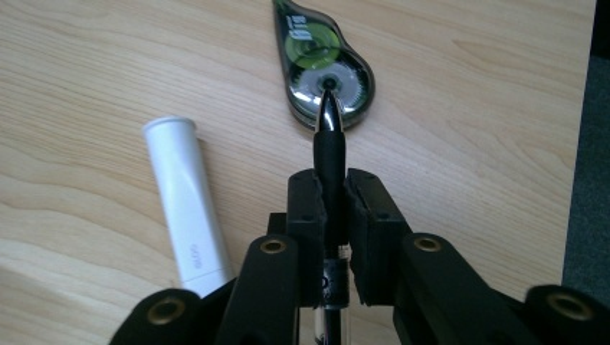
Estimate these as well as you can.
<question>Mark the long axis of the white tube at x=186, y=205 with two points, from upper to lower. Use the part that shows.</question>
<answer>x=165, y=117 and x=208, y=294</answer>
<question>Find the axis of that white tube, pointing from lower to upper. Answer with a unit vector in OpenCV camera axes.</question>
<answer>x=-0.31, y=-0.92, z=0.22</answer>
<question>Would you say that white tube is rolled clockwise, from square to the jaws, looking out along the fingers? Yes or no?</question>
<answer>no</answer>
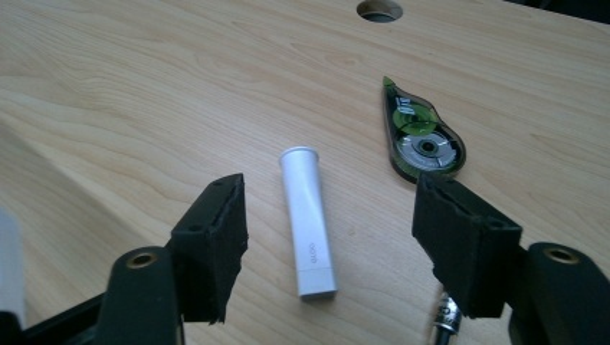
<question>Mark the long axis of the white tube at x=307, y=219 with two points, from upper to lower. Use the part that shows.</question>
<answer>x=296, y=146 and x=318, y=297</answer>
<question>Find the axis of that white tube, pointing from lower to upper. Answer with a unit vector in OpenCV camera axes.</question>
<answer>x=-0.13, y=-0.84, z=0.53</answer>
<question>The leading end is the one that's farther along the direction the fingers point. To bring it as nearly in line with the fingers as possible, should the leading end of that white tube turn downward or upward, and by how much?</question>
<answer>turn it downward by 40°</answer>
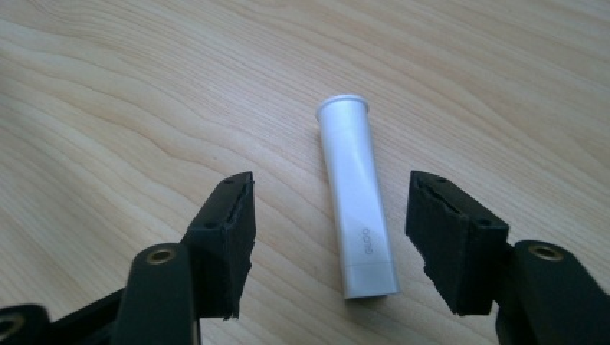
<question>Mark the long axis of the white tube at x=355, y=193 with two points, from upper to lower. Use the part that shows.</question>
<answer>x=339, y=95 and x=372, y=296</answer>
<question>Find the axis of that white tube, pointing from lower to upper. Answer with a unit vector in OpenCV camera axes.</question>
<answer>x=-0.09, y=-0.92, z=0.39</answer>
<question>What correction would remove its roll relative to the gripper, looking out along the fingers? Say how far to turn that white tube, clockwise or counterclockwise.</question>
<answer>turn it clockwise by 7°</answer>
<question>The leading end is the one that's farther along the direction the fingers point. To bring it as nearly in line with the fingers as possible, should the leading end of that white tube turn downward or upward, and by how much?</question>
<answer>turn it downward by 49°</answer>
